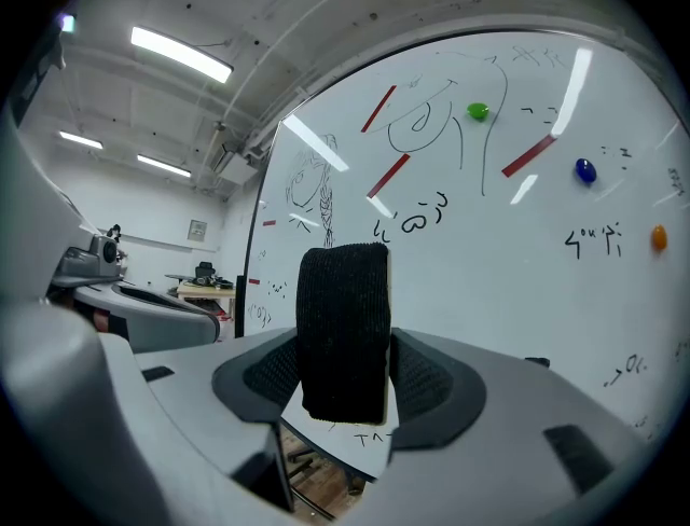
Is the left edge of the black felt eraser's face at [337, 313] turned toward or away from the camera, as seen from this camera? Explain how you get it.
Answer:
Normal (right, down, forward): x=-0.25, y=-0.15, z=-0.95
Result: Away from the camera
